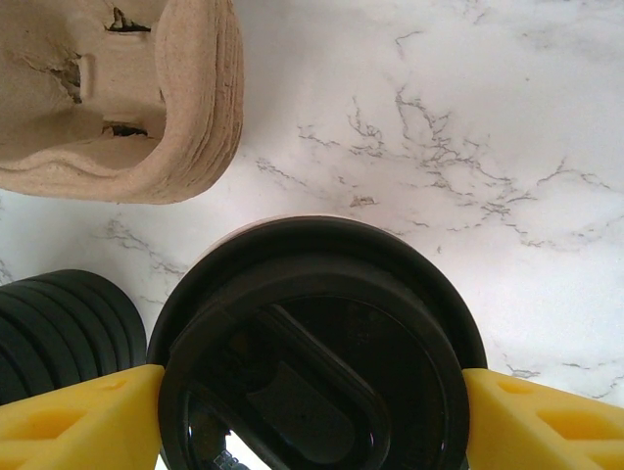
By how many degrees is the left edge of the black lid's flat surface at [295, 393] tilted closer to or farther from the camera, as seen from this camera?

3 degrees farther from the camera.

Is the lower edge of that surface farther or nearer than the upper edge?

Farther.

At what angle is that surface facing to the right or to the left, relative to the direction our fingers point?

0 degrees.

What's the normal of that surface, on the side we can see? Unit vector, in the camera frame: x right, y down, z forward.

x=0.00, y=0.10, z=-1.00

